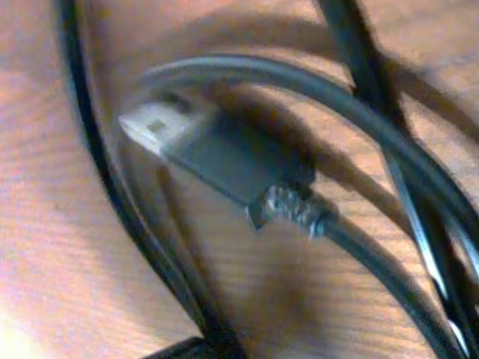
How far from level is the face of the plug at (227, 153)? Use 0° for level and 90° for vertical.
64°
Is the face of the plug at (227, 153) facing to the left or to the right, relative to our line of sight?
Left
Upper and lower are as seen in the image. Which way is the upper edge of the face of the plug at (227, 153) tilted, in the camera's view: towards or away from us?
Away
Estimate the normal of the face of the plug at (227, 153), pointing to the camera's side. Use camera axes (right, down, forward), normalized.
(-0.36, -0.55, -0.75)
